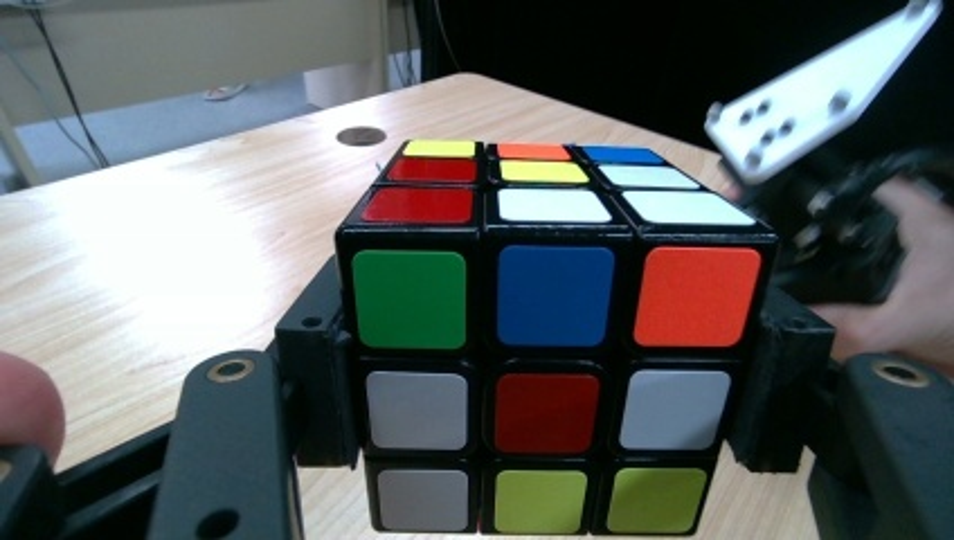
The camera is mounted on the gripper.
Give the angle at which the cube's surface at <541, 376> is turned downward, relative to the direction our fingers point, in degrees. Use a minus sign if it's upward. 2
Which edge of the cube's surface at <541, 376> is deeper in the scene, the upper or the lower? Lower.
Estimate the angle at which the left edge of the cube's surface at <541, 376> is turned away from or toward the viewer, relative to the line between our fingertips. 1 degree away.
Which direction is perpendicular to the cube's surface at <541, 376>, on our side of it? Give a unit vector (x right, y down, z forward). x=-0.02, y=0.34, z=-0.94
